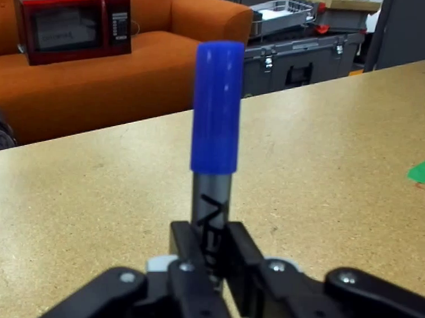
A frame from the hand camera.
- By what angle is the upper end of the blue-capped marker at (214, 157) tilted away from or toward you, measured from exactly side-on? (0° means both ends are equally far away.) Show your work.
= Ends: upper (222, 41); lower (206, 265)
Axis, lower to upper (right, down, forward): x=0.06, y=-0.99, z=-0.11
Result: 6° toward me
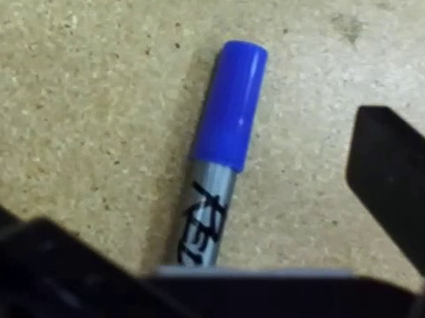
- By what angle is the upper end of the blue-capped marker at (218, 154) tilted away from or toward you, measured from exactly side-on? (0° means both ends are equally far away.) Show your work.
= Ends: upper (245, 42); lower (189, 270)
Axis, lower to upper (right, down, forward): x=0.25, y=-0.95, z=0.18
Result: 11° away from me
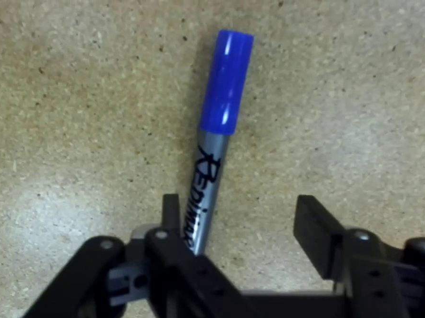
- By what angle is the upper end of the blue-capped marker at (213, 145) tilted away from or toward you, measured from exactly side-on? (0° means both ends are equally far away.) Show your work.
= Ends: upper (237, 31); lower (189, 252)
Axis, lower to upper (right, down, forward): x=0.20, y=-0.95, z=-0.26
Result: 14° toward me
